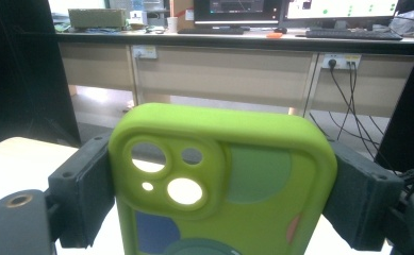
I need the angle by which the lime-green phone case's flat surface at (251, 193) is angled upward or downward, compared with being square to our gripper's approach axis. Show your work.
Normal (right, down, forward): (-0.03, 0.34, -0.94)
Fingers: (-0.08, -0.31, 0.95)
Result: 2° downward.

